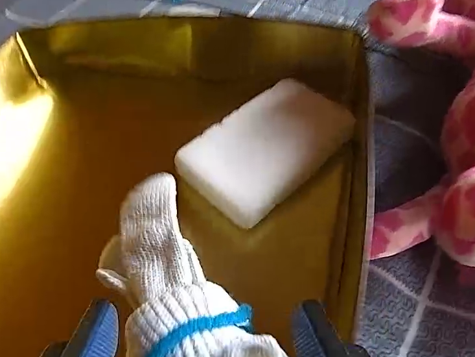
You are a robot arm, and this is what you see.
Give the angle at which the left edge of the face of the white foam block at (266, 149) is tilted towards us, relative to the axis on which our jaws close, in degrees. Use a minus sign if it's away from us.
-4

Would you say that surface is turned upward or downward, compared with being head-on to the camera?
Up

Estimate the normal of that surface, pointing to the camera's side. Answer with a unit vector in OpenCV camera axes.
x=0.00, y=-0.60, z=-0.80

